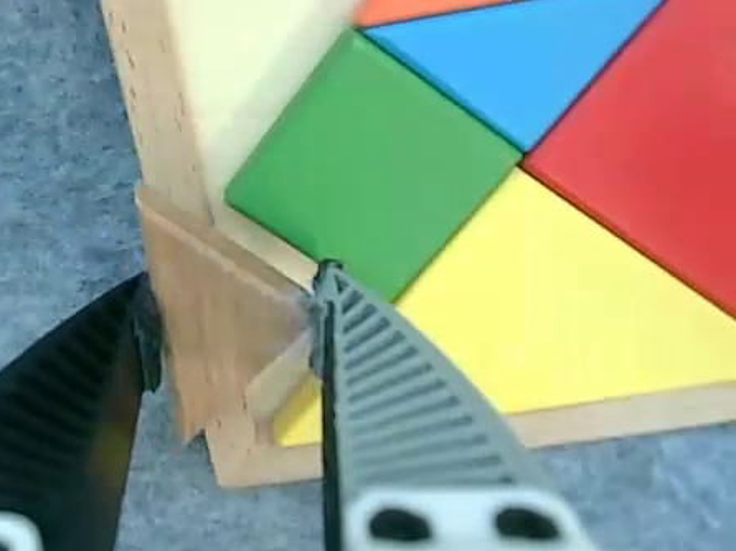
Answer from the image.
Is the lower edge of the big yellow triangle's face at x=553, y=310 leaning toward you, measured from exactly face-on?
no
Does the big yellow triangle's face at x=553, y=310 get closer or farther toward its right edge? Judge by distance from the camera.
farther
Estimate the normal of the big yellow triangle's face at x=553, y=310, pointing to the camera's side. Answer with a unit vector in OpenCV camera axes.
[0.16, 0.46, -0.87]
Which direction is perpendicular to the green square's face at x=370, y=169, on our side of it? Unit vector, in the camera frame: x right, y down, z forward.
[0.14, 0.45, -0.88]
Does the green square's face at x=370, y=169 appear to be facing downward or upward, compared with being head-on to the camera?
down
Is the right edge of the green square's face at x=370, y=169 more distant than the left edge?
yes
